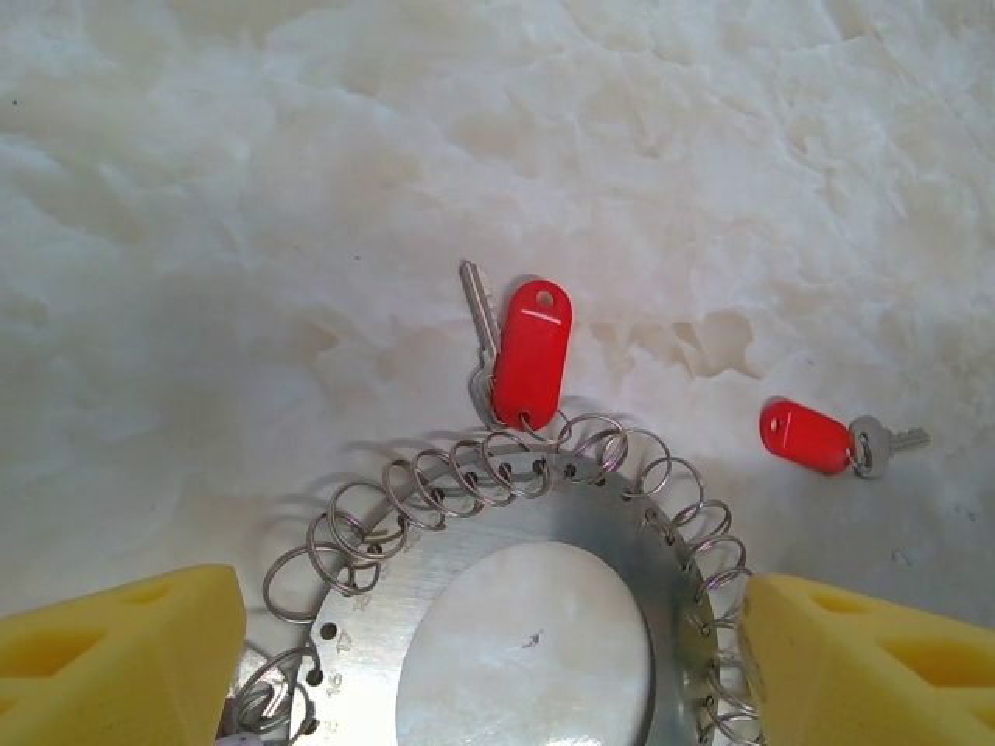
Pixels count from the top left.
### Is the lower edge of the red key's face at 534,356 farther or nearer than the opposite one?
nearer

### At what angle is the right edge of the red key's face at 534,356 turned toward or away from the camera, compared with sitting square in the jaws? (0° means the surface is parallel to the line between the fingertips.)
away from the camera by 22 degrees

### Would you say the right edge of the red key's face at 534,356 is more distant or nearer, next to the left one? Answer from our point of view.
more distant

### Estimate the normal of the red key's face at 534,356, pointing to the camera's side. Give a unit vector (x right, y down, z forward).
(0.38, -0.17, -0.91)

